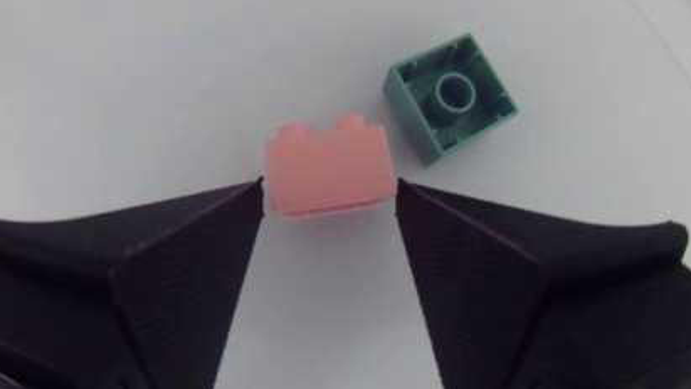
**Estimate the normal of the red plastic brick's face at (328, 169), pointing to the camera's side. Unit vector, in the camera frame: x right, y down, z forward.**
(0.04, -0.08, -1.00)

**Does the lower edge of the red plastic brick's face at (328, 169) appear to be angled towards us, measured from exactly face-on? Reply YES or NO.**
YES

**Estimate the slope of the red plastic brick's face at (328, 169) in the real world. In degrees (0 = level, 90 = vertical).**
2 deg

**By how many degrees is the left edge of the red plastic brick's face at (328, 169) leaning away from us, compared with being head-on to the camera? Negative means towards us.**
0

